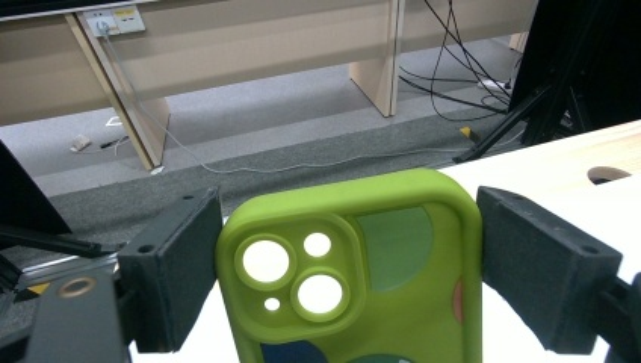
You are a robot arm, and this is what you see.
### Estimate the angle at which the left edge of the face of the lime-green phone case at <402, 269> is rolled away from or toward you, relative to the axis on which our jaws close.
2° toward me.

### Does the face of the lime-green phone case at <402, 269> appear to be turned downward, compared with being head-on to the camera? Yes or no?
Yes.

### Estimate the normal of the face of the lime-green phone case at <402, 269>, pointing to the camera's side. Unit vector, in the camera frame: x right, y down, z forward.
x=0.03, y=0.21, z=-0.98

